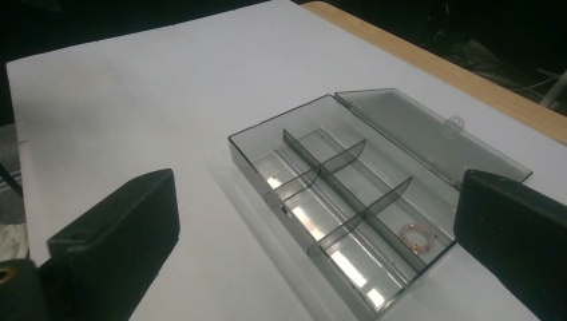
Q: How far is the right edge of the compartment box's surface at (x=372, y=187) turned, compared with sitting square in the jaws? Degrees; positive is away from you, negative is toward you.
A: 0
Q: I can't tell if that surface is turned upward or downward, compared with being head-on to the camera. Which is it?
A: up
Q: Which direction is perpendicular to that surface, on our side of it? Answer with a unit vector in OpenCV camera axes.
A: (0.02, -0.68, -0.73)
